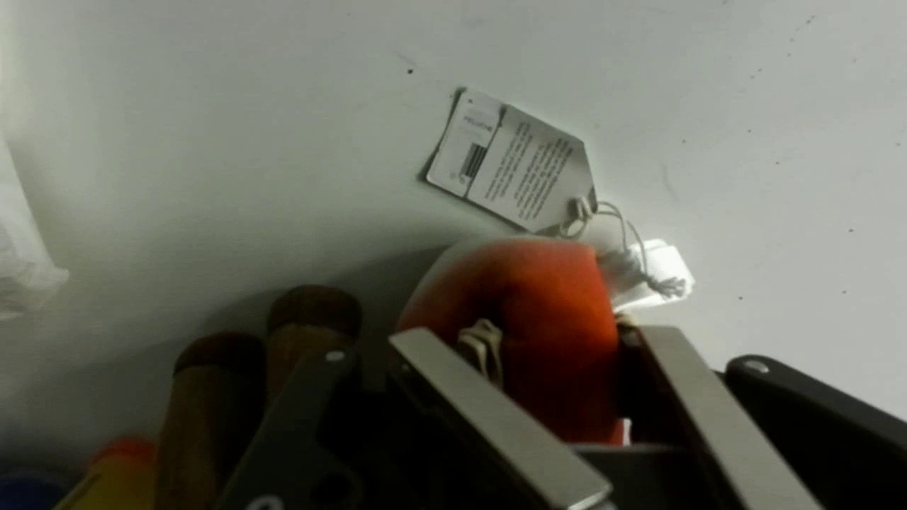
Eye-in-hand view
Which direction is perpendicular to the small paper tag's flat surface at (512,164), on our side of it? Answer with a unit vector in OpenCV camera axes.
x=-0.21, y=0.32, z=-0.92
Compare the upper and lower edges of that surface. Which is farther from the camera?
lower
